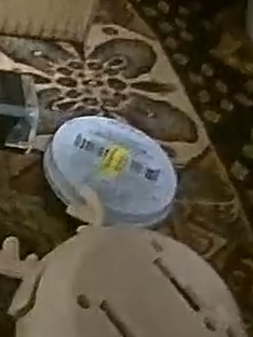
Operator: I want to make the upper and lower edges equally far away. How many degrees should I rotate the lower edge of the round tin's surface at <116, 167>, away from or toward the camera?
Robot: turn it 49° away from the camera
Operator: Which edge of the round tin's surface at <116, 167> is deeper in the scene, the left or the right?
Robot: right
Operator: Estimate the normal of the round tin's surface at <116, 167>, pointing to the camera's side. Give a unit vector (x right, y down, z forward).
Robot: x=0.35, y=-0.71, z=-0.61
